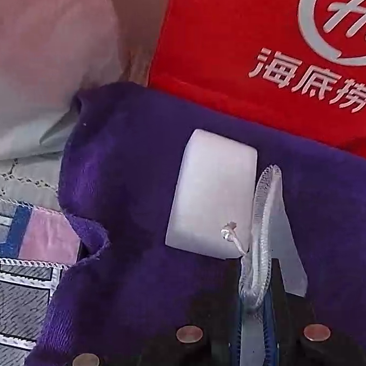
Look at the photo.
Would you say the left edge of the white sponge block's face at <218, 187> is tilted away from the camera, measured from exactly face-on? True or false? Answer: false
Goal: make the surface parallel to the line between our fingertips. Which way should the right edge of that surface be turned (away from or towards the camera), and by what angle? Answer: turn it towards the camera by 25°
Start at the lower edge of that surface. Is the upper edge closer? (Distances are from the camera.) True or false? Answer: false
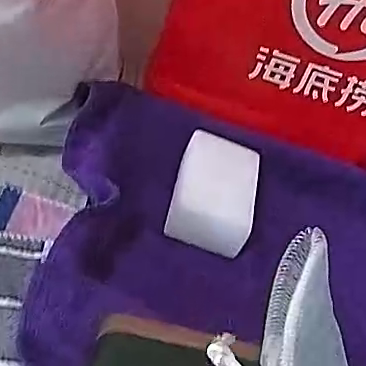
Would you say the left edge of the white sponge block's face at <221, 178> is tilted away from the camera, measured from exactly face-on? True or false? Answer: false
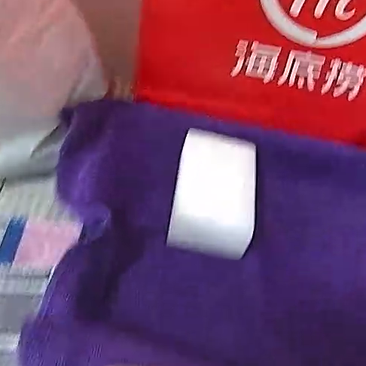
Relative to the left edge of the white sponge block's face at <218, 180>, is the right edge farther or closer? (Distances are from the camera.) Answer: farther
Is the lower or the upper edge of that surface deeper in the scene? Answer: upper
